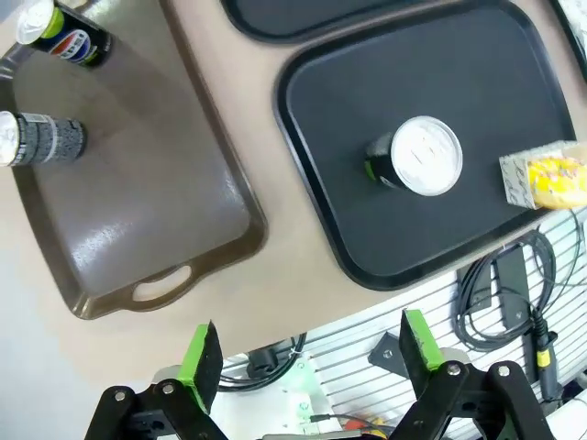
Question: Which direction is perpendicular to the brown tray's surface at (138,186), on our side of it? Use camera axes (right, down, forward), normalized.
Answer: x=-0.03, y=0.18, z=-0.98

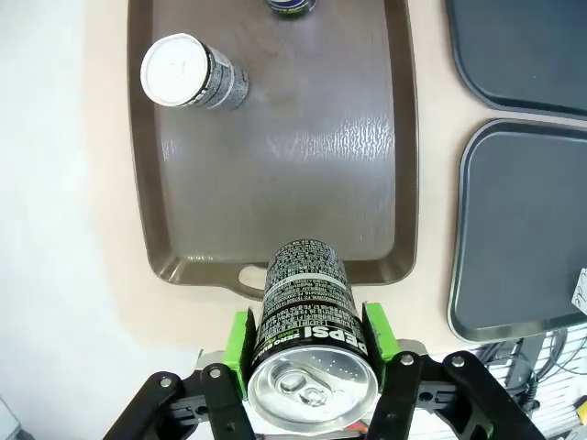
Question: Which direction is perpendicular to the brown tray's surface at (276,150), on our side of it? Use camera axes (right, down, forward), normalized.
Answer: x=-0.11, y=0.26, z=-0.96

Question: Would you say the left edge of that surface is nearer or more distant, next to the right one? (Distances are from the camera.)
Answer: more distant

